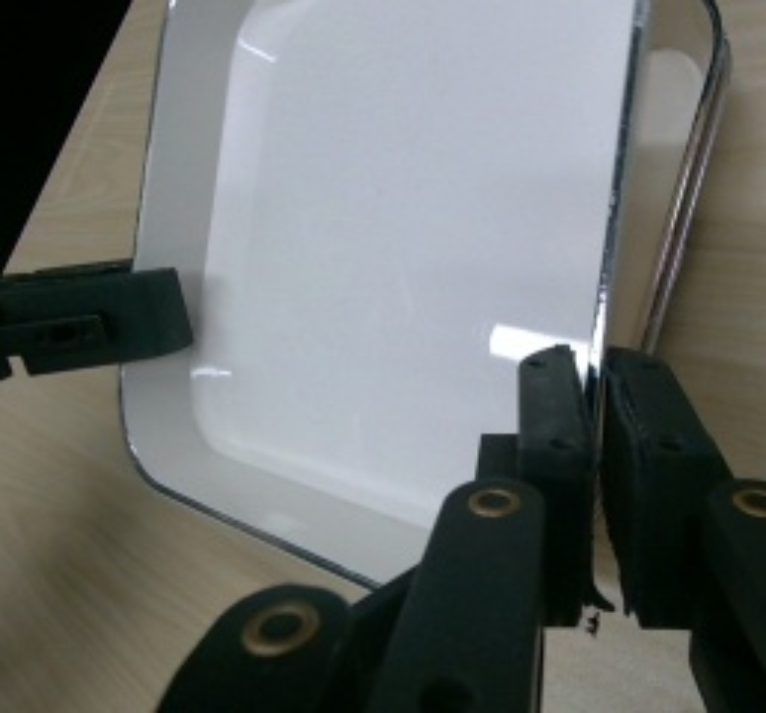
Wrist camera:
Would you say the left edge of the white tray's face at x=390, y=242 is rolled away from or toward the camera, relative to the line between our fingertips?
Away.
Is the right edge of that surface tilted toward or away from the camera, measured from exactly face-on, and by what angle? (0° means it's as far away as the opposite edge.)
Toward by 42°.
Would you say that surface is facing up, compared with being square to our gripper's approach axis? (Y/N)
Y
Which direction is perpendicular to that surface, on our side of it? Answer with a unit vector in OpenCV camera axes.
[-0.67, -0.03, -0.74]
